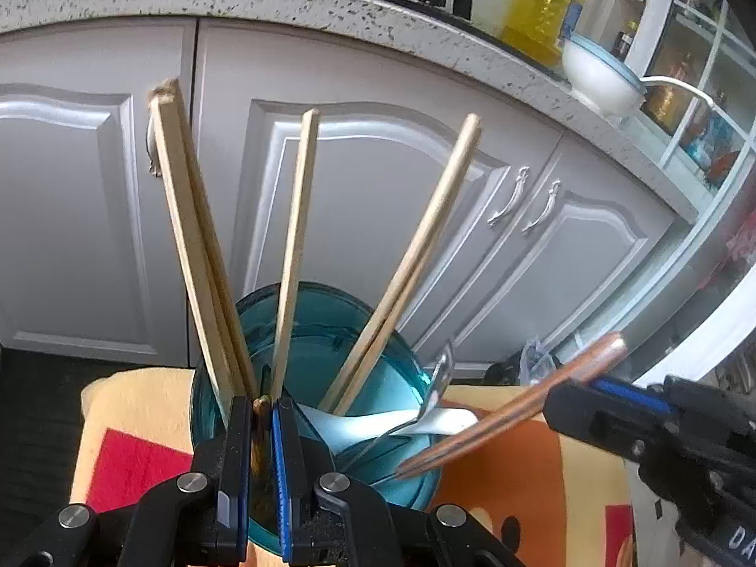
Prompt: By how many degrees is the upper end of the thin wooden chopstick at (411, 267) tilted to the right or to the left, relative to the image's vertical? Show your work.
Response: Ends: upper (477, 115); lower (329, 414)
Result: right by 26°

